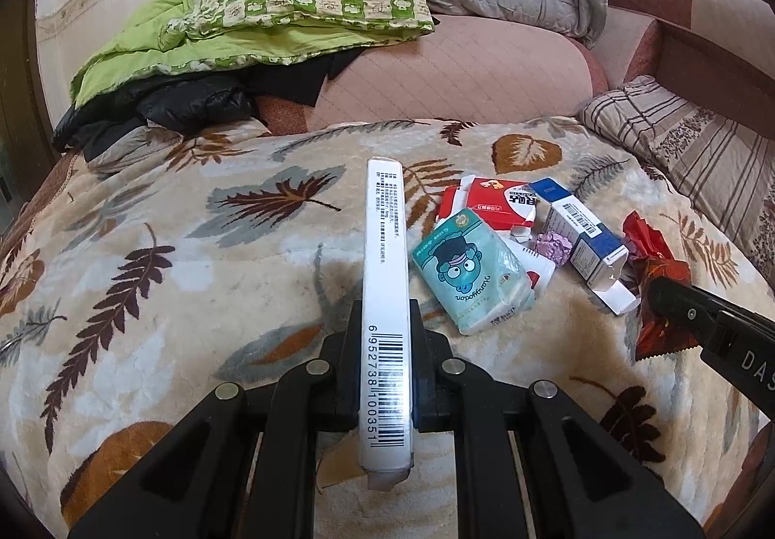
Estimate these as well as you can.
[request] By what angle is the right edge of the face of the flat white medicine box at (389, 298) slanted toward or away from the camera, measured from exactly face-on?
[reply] 10 deg away
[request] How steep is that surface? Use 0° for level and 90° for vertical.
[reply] 20 deg
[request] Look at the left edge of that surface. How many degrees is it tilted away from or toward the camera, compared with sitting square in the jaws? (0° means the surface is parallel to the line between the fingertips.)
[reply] 8 deg toward
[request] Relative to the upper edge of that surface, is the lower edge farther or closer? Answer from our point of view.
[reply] closer
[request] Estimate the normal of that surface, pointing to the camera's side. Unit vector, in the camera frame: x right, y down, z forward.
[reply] [0.16, -0.41, -0.90]
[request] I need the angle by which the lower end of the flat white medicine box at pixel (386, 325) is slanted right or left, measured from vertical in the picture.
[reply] 0 deg
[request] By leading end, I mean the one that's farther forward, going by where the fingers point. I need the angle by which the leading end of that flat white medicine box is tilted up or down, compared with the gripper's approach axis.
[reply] 43 deg up
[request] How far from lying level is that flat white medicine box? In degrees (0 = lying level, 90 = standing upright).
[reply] 18 deg
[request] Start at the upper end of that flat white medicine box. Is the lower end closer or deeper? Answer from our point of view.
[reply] closer
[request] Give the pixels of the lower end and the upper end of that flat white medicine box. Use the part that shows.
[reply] (386, 489) and (385, 157)
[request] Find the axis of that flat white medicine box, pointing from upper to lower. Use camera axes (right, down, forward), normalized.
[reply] [0.01, 0.91, -0.41]
